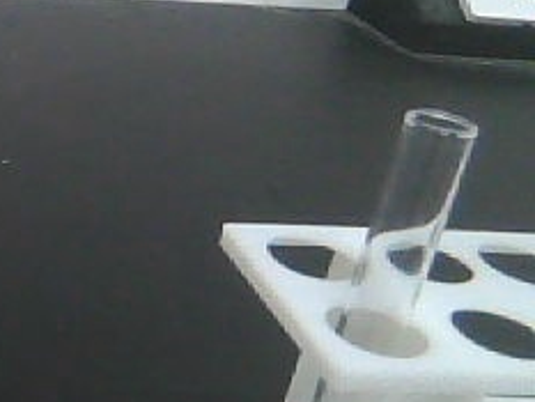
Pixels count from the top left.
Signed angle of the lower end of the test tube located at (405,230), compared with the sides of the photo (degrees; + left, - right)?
20
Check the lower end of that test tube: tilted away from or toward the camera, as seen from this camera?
away
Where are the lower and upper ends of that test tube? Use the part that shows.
(363,346) and (448,112)
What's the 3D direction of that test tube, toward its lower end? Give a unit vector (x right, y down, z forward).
x=-0.27, y=0.90, z=0.35
